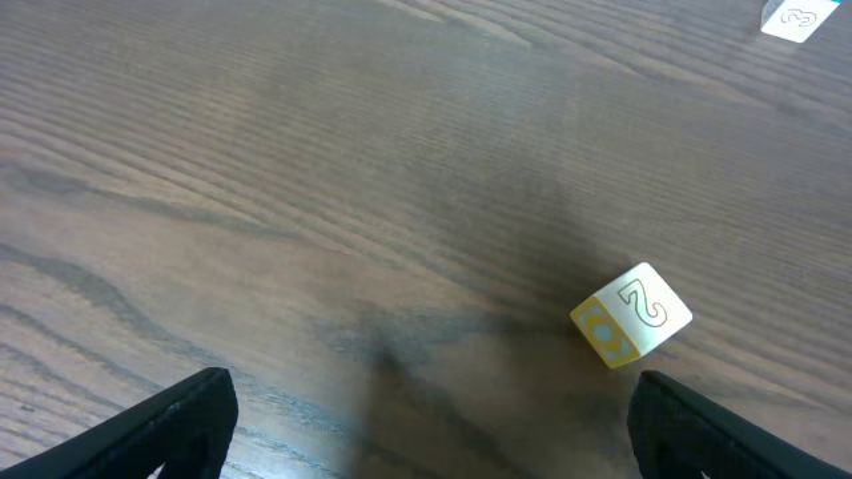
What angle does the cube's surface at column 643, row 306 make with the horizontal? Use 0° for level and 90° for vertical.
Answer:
4°
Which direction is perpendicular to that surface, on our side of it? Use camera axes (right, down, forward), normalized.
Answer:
[-0.01, -0.40, -0.92]
